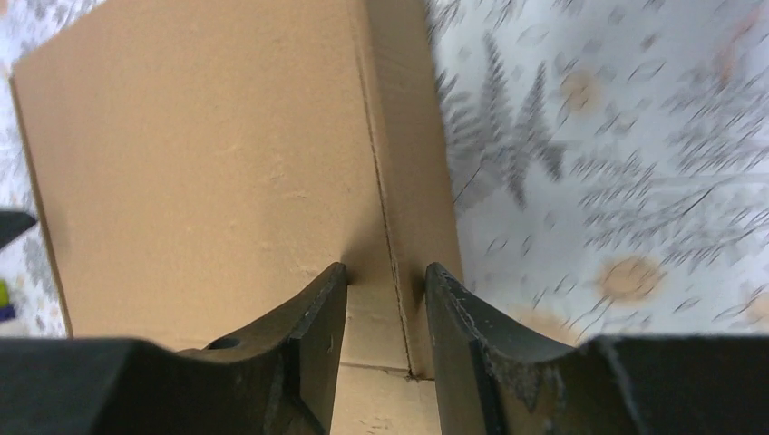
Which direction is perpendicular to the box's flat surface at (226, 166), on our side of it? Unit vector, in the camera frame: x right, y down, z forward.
[-0.47, 0.13, -0.87]
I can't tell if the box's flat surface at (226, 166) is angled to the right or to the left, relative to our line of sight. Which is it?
to the left
